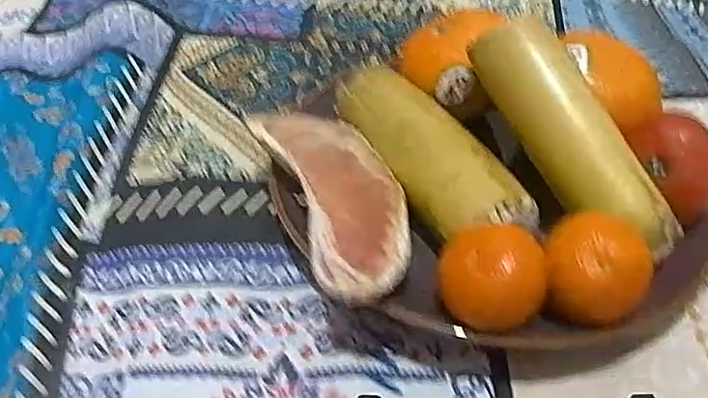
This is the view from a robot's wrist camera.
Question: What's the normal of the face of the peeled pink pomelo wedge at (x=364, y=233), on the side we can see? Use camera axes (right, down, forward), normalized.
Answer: x=0.42, y=-0.72, z=-0.55

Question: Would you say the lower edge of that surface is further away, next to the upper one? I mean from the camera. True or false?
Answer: False.

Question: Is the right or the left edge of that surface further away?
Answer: Right.

